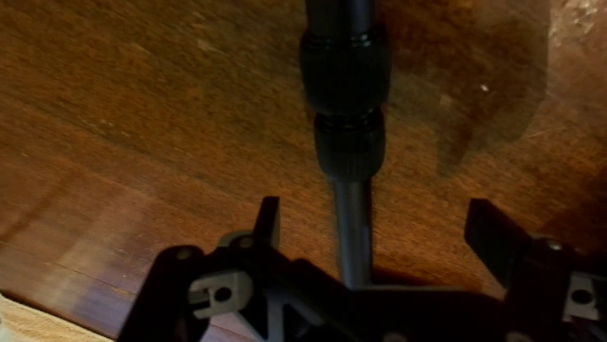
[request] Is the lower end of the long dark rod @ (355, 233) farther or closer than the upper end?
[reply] farther
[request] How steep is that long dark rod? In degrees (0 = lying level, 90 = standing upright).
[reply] 2°
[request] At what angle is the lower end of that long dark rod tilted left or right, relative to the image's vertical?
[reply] right by 4°
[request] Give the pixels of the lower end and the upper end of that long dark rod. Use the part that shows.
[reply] (359, 288) and (351, 180)
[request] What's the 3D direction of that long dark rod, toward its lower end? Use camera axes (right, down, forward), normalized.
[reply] x=0.14, y=0.75, z=0.64
